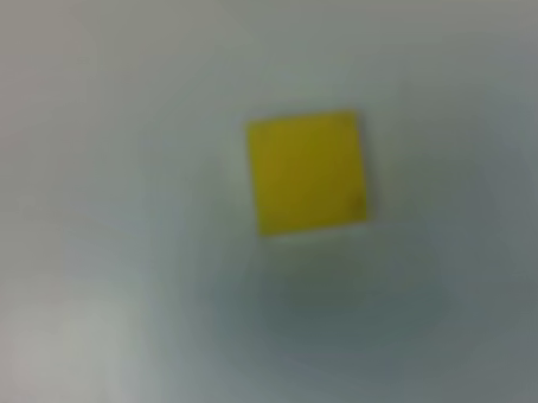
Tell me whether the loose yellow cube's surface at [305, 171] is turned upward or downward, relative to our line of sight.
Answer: Up.
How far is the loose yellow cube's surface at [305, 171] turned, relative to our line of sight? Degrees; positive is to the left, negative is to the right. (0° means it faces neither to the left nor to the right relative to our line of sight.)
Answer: -5
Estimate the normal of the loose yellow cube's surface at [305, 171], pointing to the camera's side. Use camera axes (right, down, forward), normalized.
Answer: [0.04, -0.16, -0.99]
